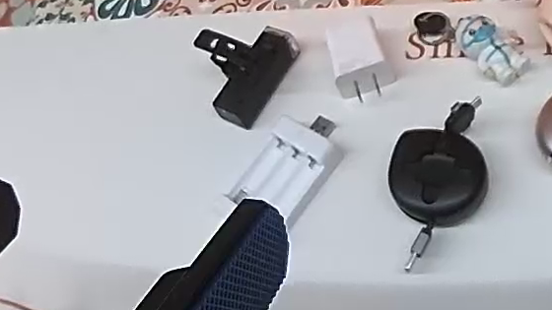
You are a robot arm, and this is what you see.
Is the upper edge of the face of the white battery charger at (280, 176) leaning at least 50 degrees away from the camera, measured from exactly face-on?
No

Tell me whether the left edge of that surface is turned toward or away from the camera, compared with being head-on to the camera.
Away from the camera

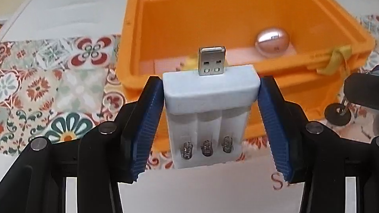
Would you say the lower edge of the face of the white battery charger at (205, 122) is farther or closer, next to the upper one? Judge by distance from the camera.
Farther

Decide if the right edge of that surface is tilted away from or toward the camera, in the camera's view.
Away from the camera

